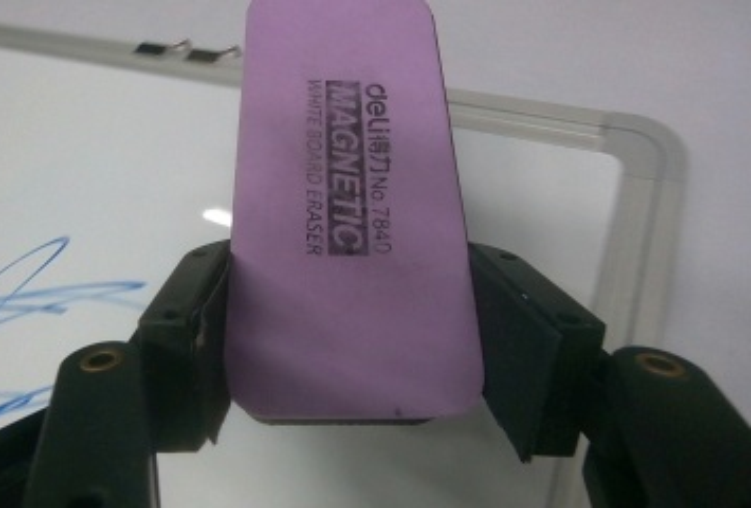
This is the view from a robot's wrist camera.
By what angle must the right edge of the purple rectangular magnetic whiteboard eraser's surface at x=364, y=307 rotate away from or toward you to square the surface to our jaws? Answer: Turn it away from me by 2 deg
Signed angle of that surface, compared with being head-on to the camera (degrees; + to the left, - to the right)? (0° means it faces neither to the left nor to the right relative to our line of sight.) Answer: -6
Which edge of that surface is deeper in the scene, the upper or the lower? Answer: The upper edge
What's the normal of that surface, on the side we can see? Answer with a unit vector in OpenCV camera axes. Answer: (0.11, -0.33, -0.94)
